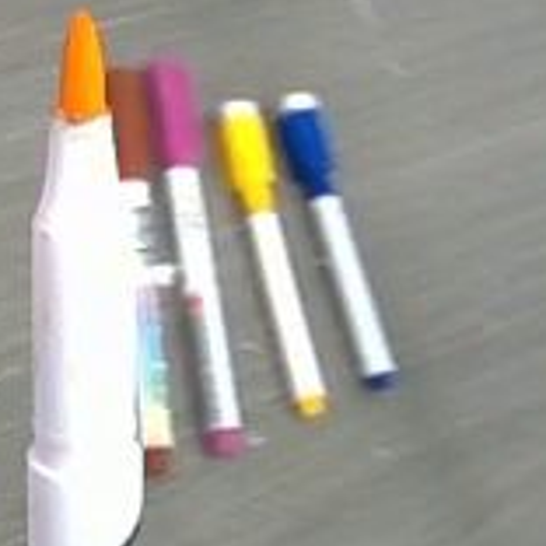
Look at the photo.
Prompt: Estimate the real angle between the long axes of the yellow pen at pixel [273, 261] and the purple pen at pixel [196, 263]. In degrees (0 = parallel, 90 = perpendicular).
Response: 7 deg

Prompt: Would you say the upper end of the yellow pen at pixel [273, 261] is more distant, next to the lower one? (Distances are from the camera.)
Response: yep

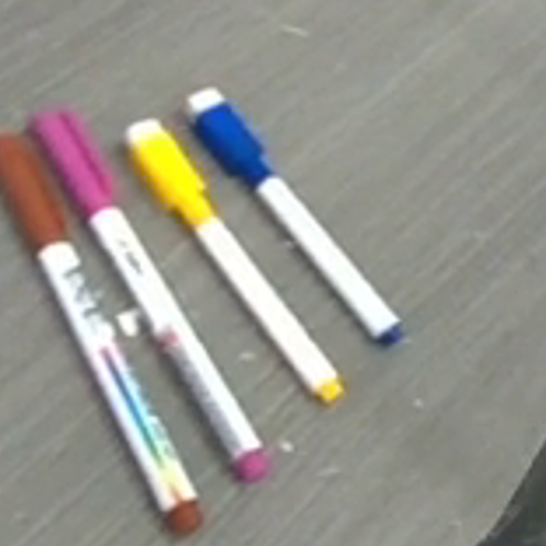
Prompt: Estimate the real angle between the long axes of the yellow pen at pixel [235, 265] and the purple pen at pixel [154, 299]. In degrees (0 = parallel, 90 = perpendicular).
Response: 6 deg

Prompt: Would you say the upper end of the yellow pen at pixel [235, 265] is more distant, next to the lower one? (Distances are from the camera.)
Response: yep

